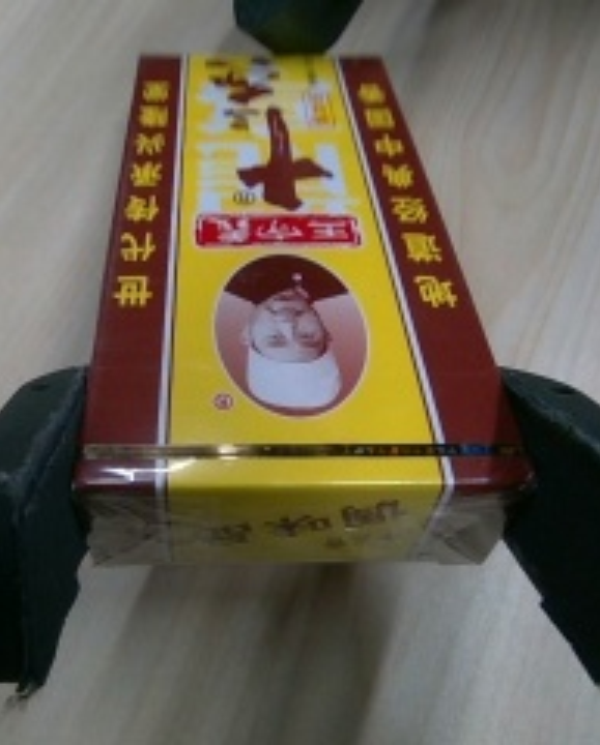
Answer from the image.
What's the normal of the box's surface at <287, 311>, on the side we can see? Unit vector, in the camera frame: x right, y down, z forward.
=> x=0.10, y=-0.65, z=-0.76
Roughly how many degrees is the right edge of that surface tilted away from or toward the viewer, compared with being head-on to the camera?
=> Away from the viewer by 7°
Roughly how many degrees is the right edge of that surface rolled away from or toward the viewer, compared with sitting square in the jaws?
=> Away from the viewer by 1°
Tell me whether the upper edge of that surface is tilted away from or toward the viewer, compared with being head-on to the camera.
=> Away from the viewer
